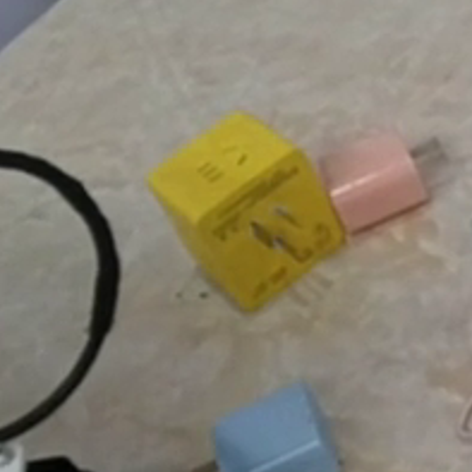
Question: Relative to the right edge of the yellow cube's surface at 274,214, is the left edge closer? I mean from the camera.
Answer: Yes.

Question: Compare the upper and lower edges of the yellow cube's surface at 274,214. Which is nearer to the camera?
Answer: The upper edge.

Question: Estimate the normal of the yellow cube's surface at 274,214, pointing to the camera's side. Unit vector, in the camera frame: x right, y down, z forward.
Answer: (0.40, 0.39, -0.83)

